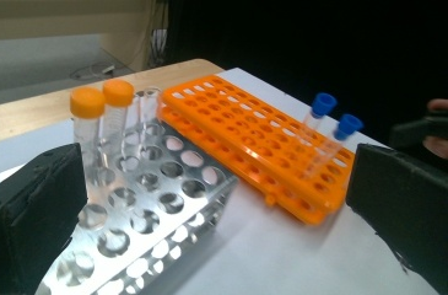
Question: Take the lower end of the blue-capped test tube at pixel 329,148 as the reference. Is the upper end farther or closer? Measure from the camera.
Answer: closer

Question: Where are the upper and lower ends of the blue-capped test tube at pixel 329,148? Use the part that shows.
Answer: 355,117 and 304,176

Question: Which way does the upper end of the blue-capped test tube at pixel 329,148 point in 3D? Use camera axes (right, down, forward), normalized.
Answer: x=0.27, y=-0.65, z=-0.71

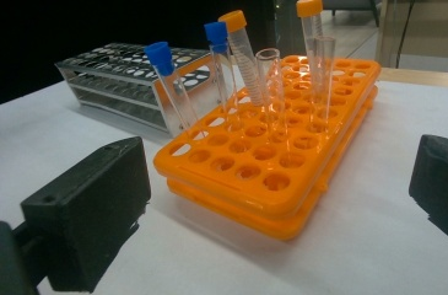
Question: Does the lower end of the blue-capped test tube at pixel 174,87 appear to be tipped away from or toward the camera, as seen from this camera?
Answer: away from the camera

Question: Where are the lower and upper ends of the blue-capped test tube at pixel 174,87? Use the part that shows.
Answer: 192,127 and 153,43

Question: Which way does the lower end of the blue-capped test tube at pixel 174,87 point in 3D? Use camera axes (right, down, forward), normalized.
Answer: x=0.26, y=0.67, z=0.69

